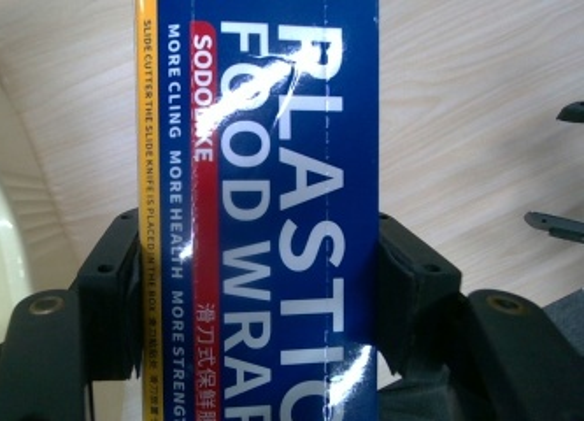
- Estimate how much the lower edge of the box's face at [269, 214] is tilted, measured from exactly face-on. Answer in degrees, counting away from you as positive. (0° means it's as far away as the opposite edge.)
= 3
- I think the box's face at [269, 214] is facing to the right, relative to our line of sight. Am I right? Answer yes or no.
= Yes.
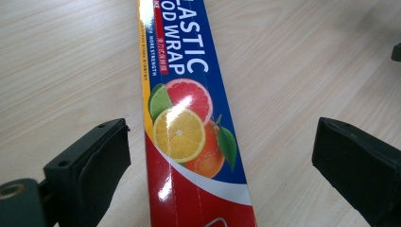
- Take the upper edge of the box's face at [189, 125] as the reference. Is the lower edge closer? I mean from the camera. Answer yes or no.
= Yes.
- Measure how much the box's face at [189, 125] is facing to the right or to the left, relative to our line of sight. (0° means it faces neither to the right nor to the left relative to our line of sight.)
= Right by 6°.
